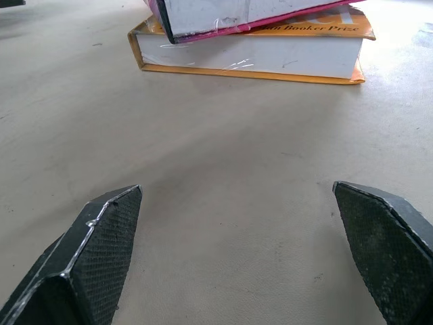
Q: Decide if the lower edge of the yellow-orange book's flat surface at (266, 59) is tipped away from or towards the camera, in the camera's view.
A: Away
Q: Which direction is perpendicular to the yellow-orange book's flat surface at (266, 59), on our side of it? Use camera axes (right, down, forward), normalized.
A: [-0.23, 0.67, -0.70]
